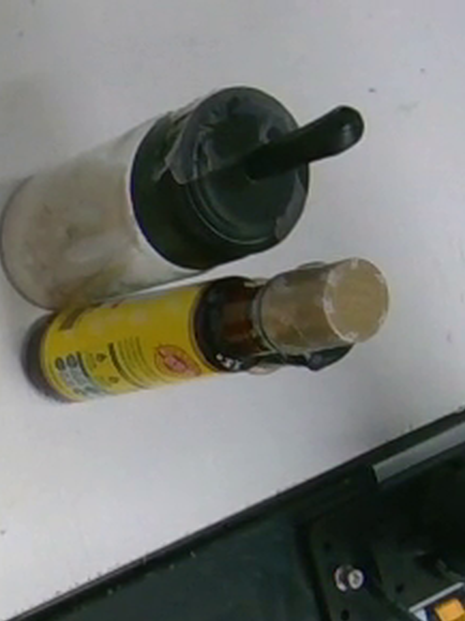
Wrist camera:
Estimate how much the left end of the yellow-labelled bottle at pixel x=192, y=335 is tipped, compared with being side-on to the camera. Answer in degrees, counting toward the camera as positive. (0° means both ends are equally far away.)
-44
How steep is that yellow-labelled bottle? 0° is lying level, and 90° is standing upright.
86°
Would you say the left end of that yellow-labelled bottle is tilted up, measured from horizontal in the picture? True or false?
false
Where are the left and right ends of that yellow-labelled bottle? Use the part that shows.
x=26, y=362 and x=387, y=304
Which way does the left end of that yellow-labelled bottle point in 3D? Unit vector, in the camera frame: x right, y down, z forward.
[-0.75, 0.12, 0.65]
